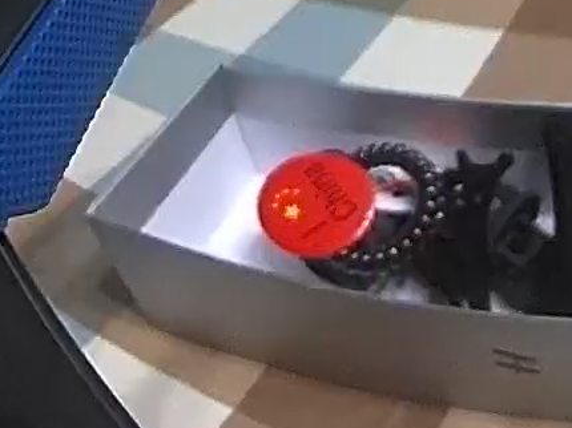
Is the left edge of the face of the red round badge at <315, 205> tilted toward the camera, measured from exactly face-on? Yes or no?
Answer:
No
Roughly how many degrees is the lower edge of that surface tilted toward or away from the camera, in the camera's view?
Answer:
Toward the camera by 23 degrees
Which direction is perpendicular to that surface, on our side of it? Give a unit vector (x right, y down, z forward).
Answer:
(-0.34, -0.37, -0.87)
